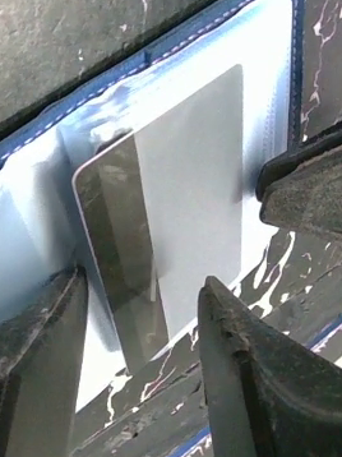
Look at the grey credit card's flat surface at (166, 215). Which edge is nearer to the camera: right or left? left
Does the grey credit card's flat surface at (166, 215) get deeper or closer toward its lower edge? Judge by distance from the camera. deeper
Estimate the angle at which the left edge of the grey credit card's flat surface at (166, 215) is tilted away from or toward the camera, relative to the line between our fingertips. 42 degrees toward
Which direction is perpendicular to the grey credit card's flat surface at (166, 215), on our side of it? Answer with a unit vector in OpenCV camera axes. x=0.69, y=0.46, z=-0.56
